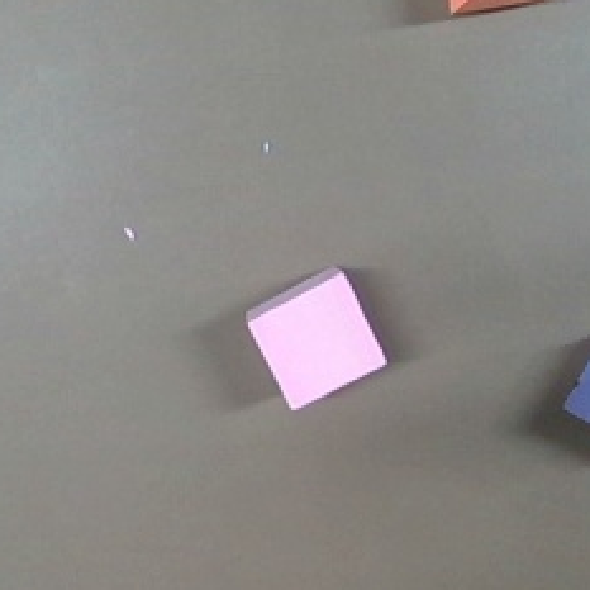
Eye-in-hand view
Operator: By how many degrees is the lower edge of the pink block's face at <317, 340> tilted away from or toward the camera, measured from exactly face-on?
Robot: away by 7 degrees
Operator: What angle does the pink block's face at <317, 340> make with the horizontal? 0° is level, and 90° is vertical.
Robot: 2 degrees
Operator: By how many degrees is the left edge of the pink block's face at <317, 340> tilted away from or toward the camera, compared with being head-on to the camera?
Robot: toward by 4 degrees
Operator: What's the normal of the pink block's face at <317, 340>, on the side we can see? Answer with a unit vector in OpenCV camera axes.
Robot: [0.05, 0.07, -1.00]
